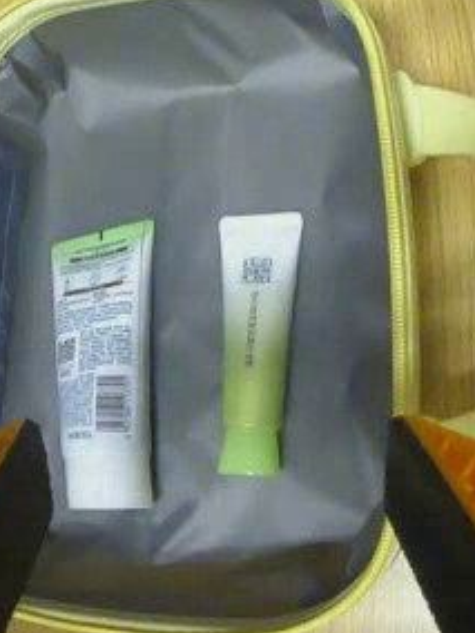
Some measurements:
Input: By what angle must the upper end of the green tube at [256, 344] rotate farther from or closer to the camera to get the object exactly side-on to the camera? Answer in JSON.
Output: {"turn": "closer", "degrees": 7}
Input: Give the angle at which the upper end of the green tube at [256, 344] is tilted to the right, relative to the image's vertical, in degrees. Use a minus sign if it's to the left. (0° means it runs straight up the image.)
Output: 3
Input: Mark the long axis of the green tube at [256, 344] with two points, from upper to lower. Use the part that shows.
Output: [261, 211] and [249, 477]
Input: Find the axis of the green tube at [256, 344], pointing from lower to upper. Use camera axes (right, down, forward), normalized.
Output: x=0.04, y=-0.99, z=0.16
